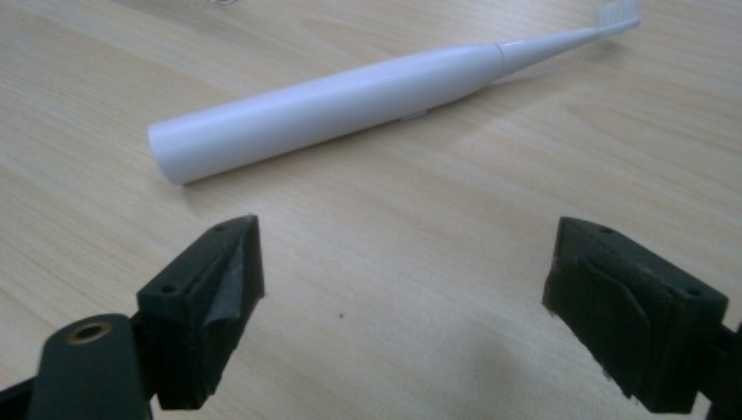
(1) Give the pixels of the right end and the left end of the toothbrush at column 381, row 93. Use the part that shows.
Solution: column 639, row 20 and column 155, row 158
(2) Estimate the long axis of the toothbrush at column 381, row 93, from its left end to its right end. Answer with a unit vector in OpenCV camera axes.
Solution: [0.94, -0.31, 0.16]
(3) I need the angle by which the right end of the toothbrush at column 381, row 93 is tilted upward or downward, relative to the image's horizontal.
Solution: up by 16 degrees
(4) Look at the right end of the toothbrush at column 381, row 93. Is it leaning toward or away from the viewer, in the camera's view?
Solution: away
